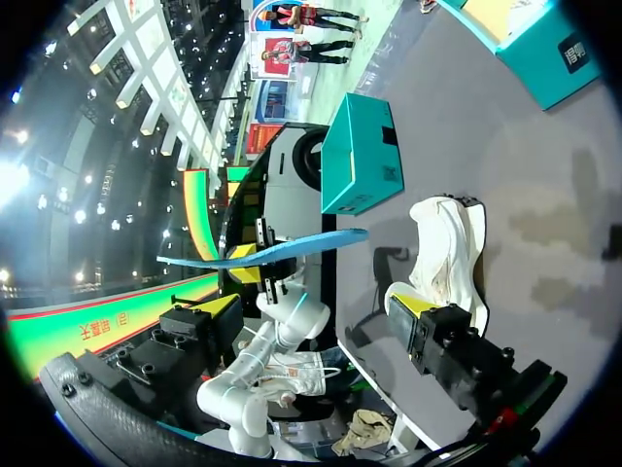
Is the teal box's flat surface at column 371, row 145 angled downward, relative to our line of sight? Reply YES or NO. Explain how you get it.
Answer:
Normal (right, down, forward): [0.18, -0.11, -0.98]
Result: NO
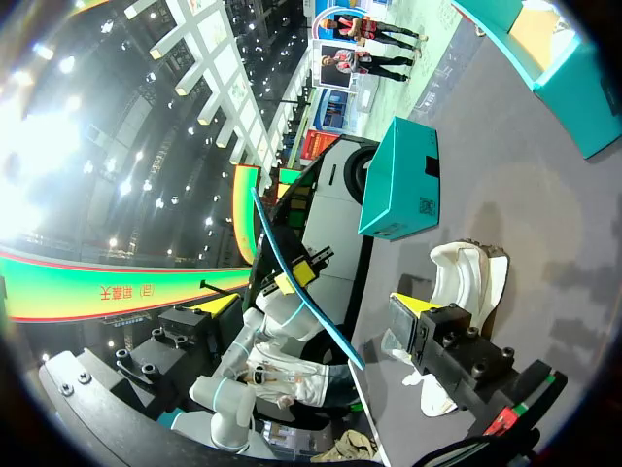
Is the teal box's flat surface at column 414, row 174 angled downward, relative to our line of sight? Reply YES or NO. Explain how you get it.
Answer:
Normal (right, down, forward): [0.00, -0.14, -0.99]
Result: NO
